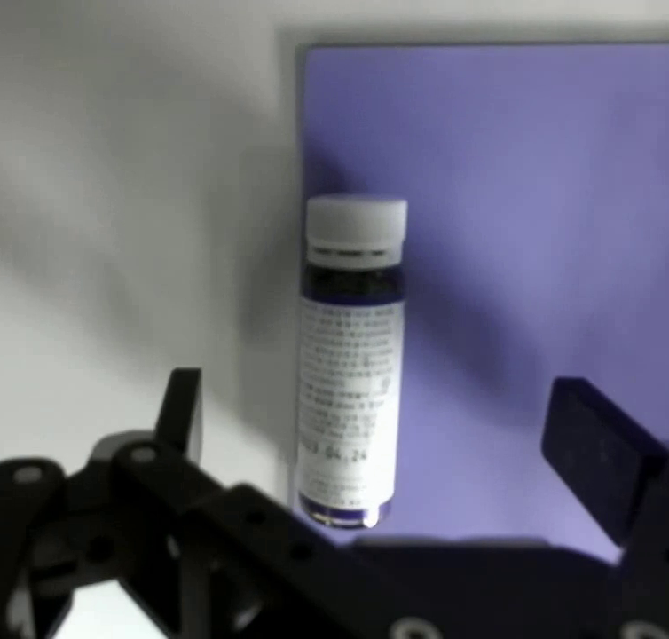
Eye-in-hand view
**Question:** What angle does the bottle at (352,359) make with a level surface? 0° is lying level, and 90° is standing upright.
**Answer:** 3°.

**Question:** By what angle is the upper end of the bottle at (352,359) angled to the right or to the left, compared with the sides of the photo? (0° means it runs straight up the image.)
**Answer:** To the right by 2°.

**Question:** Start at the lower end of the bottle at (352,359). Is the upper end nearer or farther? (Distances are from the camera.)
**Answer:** Nearer.

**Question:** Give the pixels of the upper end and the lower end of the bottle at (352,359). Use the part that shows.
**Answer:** (358,195) and (346,528)

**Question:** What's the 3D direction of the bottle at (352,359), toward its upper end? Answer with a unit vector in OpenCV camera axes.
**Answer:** x=0.03, y=-0.98, z=-0.22

